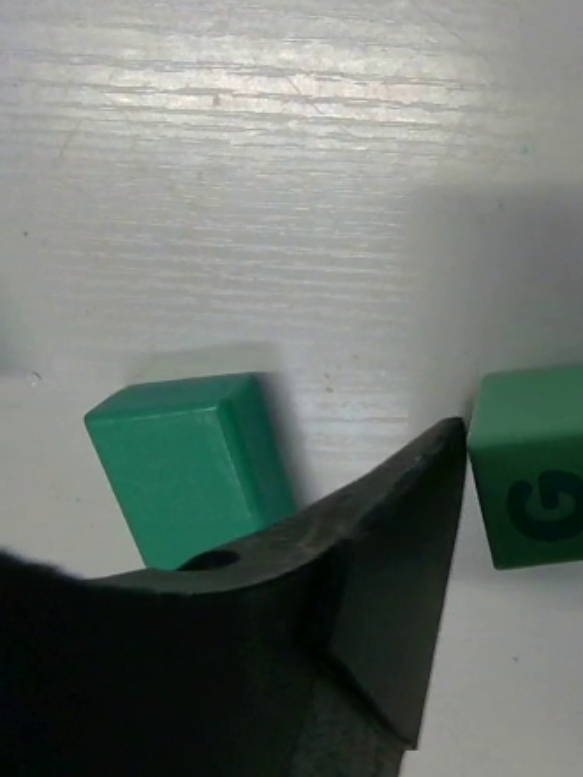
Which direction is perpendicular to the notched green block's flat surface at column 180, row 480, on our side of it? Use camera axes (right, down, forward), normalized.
(-0.32, 0.41, -0.86)

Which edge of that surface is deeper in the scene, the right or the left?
left

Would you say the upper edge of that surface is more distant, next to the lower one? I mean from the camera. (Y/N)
N

